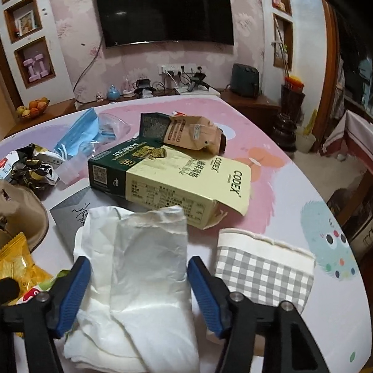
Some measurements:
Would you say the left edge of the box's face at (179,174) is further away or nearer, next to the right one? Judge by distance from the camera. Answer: nearer
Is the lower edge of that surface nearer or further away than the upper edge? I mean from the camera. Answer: nearer
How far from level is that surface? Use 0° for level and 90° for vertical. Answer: 13°
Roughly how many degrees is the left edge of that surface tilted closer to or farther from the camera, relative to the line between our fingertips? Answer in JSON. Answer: {"direction": "closer", "degrees": 1}
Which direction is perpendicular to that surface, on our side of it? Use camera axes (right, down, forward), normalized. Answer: [0.18, -0.83, -0.53]
